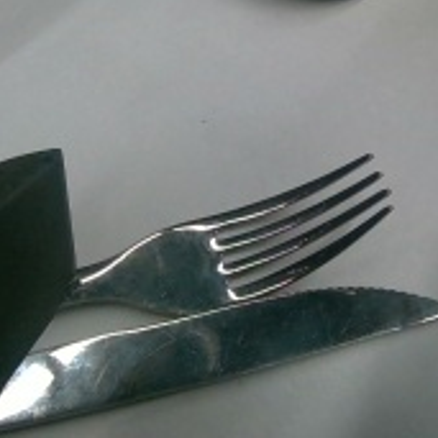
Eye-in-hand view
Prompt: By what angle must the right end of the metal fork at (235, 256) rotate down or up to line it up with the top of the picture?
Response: turn it 14° down

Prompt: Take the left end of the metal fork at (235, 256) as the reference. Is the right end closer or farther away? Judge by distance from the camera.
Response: farther away

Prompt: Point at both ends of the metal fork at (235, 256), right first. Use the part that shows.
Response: (395, 217) and (61, 298)

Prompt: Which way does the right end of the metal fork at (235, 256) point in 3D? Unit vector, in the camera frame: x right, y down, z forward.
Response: (0.97, -0.20, 0.13)

